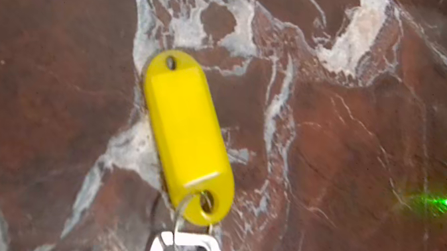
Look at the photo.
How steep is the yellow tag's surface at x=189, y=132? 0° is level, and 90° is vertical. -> 5 deg
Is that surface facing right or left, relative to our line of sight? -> Right
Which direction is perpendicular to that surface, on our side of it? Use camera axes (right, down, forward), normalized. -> x=0.58, y=-0.19, z=-0.79
